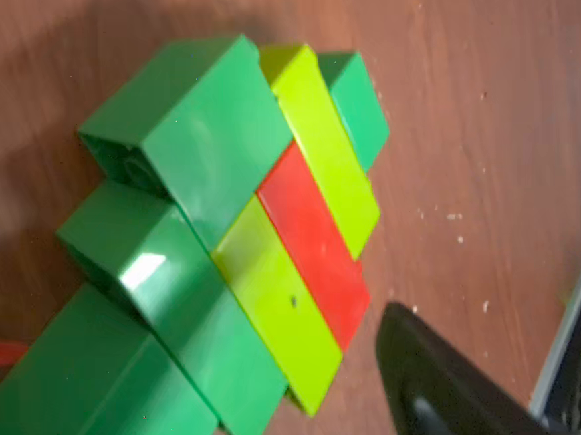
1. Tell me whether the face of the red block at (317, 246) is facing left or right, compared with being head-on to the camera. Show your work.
Normal (right, down, forward): x=0.77, y=0.18, z=-0.62
Result: right
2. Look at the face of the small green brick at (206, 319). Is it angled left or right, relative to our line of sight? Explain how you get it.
Normal (right, down, forward): x=0.73, y=0.18, z=-0.65
Result: right
